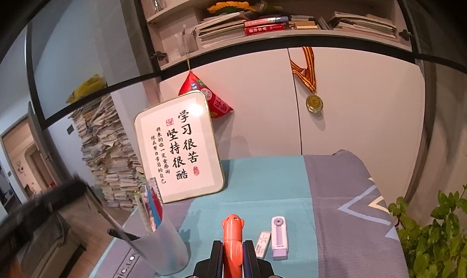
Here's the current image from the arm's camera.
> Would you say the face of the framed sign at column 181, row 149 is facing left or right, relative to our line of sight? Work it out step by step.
Normal (right, down, forward): [-0.08, -0.09, -0.99]
Result: Left.
